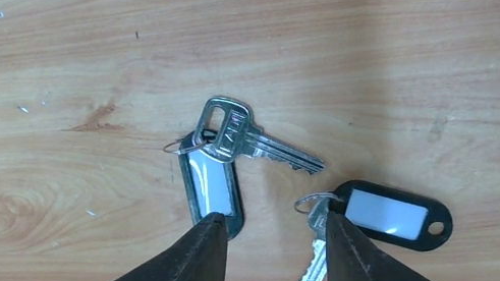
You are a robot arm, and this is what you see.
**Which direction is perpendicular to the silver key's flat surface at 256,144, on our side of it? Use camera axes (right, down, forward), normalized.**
x=-0.16, y=0.11, z=-0.98

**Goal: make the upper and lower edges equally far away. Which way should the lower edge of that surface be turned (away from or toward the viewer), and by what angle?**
turn it 7° toward the viewer

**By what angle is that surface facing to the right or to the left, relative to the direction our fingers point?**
7° left

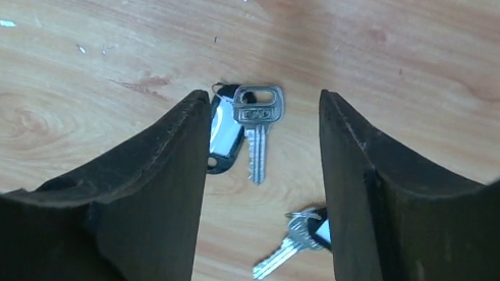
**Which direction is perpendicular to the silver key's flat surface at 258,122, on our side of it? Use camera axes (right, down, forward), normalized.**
x=0.05, y=0.42, z=-0.91

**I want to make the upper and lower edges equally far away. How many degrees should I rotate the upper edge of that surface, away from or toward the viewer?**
turn it 23° away from the viewer

